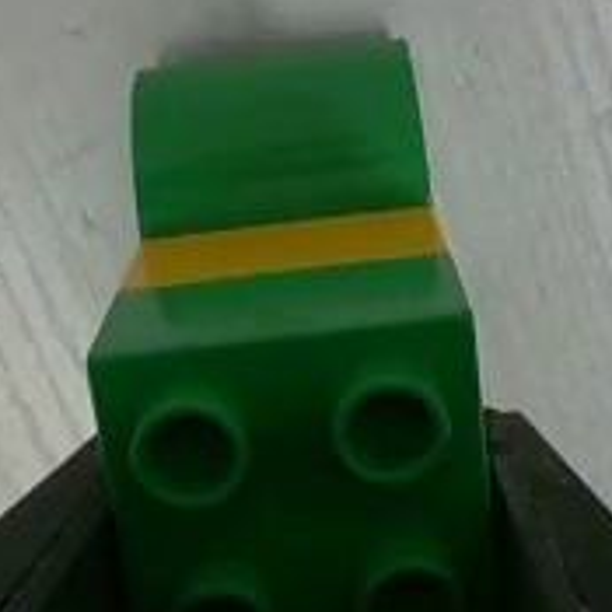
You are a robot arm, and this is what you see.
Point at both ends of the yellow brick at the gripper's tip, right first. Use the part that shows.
(440, 228) and (122, 269)

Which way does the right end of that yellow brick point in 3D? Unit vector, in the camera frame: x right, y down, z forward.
x=0.99, y=-0.13, z=-0.01

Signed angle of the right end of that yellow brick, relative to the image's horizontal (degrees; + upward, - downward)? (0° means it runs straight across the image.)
7

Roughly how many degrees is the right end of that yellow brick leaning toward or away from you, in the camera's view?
1 degree toward

